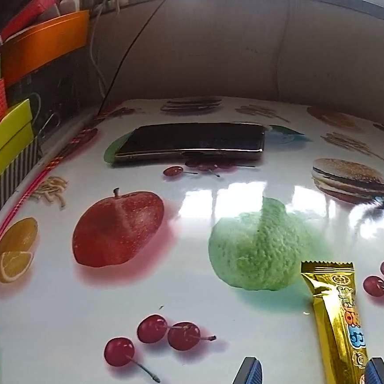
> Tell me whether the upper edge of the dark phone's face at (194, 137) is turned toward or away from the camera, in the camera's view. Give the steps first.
Normal (right, down, forward): [-0.11, -0.78, -0.62]
Result: Away.
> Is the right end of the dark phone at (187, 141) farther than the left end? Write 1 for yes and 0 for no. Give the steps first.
Ends: right (264, 141); left (112, 150)
Axis, left to right (right, down, forward): [0.99, -0.01, -0.17]
Result: 0
